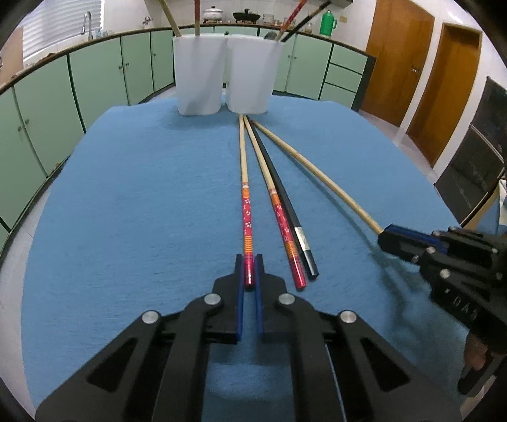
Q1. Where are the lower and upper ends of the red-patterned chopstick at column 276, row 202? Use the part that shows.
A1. column 303, row 289 and column 244, row 116

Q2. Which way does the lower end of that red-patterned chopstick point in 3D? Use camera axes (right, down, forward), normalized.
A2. x=0.18, y=0.77, z=-0.61

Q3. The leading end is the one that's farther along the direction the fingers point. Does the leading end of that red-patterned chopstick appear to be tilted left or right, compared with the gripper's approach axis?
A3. left

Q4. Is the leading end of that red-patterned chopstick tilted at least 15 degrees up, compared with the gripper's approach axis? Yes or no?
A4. yes

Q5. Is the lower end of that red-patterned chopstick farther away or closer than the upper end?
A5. closer

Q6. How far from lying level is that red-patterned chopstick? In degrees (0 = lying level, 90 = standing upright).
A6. 1 degree

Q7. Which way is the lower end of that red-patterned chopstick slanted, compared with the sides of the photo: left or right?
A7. right

